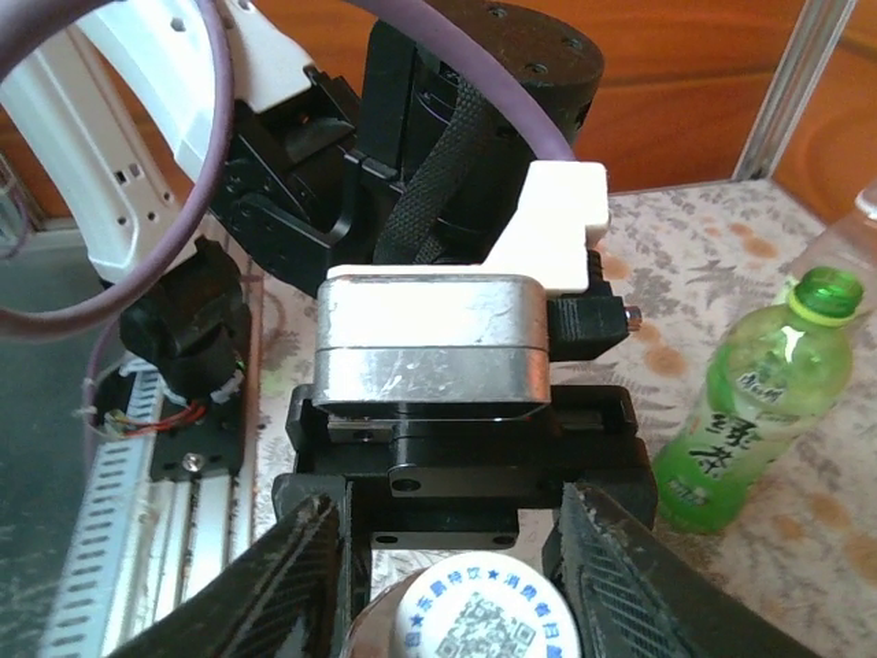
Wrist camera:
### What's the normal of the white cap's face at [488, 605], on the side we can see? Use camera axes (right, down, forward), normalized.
(-0.01, -0.67, -0.74)

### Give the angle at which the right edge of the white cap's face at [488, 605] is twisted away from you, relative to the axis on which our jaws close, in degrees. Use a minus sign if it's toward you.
1

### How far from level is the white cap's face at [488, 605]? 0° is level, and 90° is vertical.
4 deg

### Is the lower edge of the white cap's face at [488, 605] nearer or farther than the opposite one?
nearer

